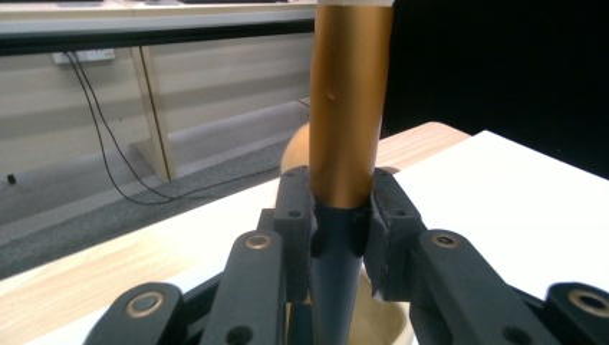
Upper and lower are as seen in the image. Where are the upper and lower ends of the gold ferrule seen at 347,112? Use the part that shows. 354,6 and 341,207
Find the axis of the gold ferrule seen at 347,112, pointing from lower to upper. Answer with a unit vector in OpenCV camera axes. x=0.02, y=-0.94, z=-0.35
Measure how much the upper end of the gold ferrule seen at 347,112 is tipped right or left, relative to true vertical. left by 2 degrees
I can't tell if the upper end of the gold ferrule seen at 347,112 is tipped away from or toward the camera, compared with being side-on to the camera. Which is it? toward the camera
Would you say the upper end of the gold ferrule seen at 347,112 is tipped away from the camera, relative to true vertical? yes
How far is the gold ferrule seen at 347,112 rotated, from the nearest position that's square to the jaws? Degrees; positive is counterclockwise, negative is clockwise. -1
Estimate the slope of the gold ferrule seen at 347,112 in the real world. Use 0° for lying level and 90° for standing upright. 77 degrees
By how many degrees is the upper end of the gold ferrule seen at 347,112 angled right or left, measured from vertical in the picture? right by 4 degrees
